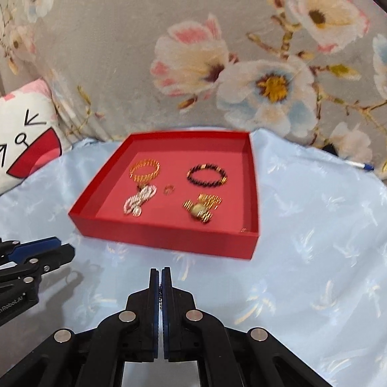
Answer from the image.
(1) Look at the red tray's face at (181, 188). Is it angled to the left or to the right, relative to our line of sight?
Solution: Left
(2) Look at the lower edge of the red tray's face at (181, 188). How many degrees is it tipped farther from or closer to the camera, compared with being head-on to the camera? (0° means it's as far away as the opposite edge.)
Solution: Closer by 50°
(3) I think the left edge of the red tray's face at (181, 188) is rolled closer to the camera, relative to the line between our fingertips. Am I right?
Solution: No
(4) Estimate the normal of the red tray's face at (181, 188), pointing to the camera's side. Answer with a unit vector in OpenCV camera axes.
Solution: (-0.08, -0.74, -0.67)
